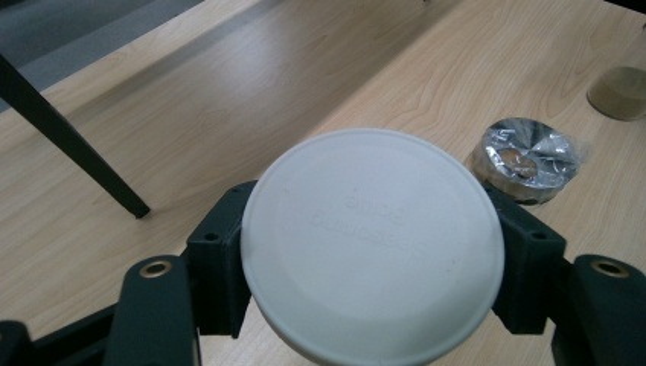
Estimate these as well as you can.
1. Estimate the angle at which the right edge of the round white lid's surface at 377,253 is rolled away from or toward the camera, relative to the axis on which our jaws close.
Toward by 1 deg
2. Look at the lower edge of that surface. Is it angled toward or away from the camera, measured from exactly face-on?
Toward
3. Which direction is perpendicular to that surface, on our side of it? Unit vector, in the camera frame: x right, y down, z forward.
(-0.01, -0.48, -0.88)
